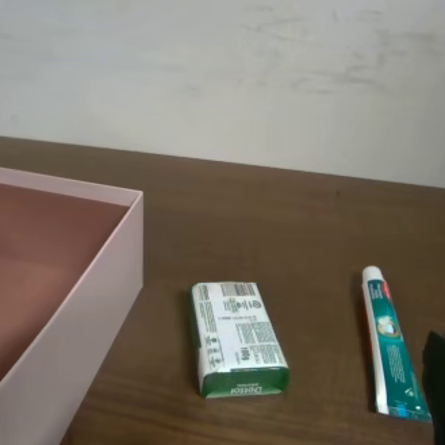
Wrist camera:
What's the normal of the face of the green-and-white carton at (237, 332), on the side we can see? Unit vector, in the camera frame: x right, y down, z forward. x=0.07, y=-0.85, z=-0.52
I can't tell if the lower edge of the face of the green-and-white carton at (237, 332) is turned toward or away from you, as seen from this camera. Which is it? toward me
